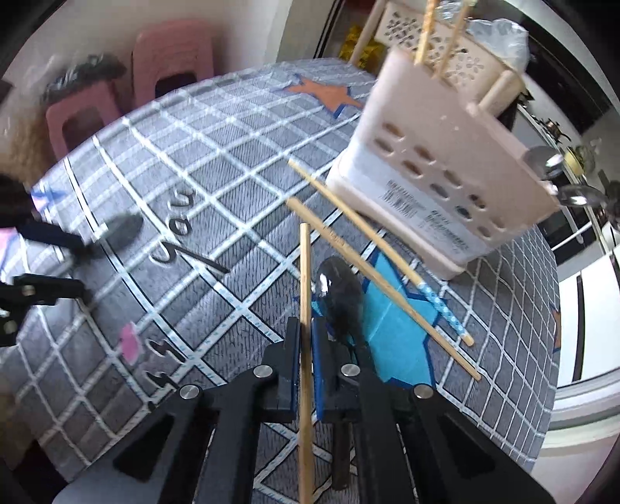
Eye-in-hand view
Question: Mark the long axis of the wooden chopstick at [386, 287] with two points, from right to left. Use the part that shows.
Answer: [478, 380] and [287, 199]

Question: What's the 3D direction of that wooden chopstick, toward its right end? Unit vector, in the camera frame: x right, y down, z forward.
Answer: [0.74, 0.66, -0.12]

